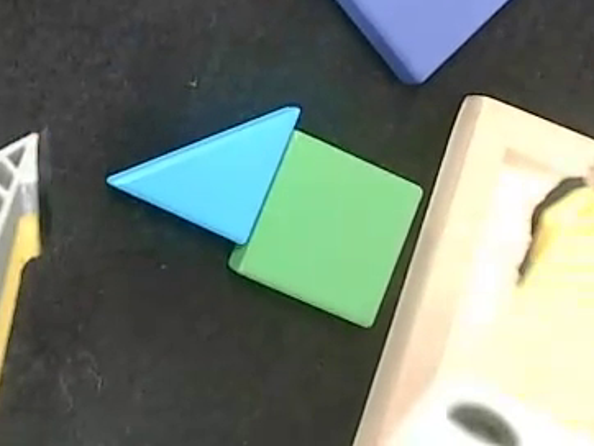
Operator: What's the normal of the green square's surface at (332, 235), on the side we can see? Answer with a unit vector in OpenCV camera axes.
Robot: [0.40, 0.18, -0.90]
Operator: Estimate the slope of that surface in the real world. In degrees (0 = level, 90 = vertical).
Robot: 0 degrees
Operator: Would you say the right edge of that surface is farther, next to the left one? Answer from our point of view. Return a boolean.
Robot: true
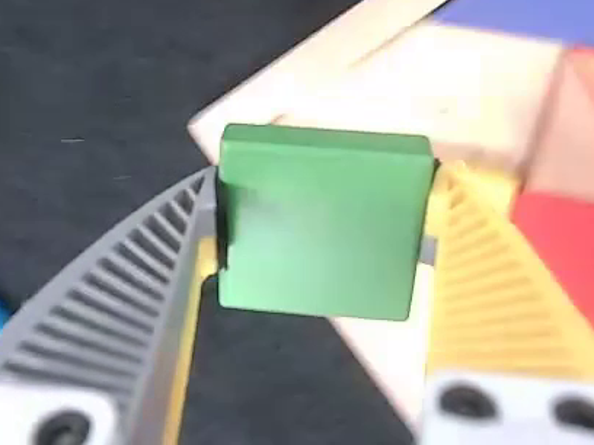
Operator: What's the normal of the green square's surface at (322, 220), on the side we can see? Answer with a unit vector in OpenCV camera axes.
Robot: [-0.09, 0.53, -0.85]
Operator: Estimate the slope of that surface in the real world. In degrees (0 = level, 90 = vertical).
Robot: 6 degrees
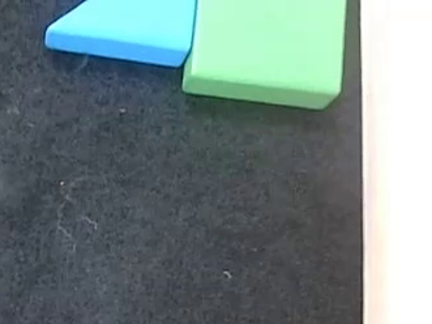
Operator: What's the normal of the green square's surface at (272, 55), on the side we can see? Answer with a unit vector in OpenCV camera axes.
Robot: [0.33, -0.30, -0.89]
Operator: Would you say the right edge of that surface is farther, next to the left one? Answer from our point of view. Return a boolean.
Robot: true
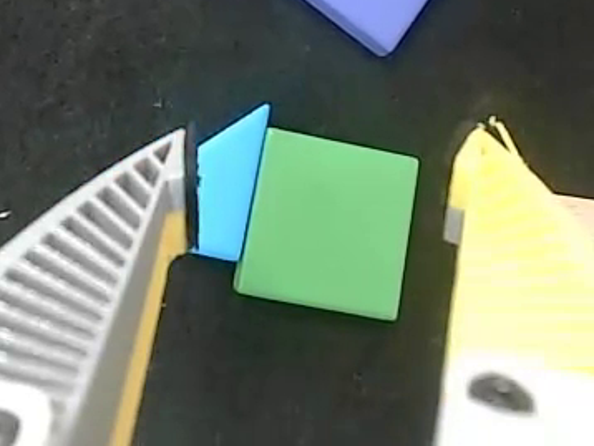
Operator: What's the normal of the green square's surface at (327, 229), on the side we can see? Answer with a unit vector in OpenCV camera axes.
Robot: [0.22, 0.07, -0.97]
